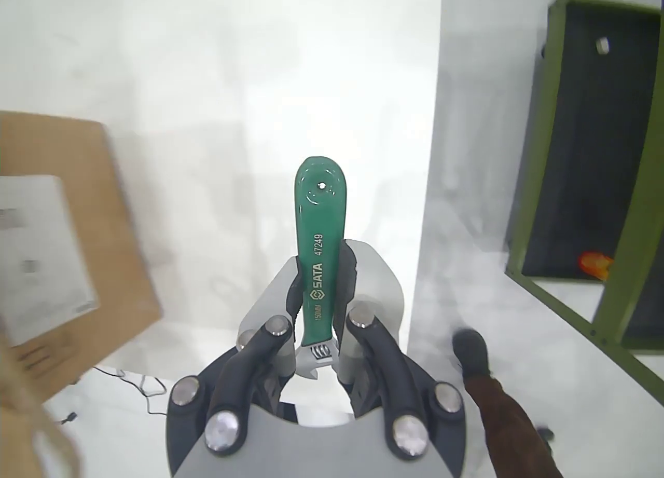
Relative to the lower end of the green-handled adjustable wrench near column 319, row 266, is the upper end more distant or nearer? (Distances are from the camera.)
nearer

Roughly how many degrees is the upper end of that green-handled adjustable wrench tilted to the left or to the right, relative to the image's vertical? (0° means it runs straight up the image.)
1° right

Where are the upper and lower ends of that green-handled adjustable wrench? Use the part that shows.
column 320, row 156 and column 317, row 378

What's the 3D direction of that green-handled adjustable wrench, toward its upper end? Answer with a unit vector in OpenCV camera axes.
(0.04, -0.88, -0.48)

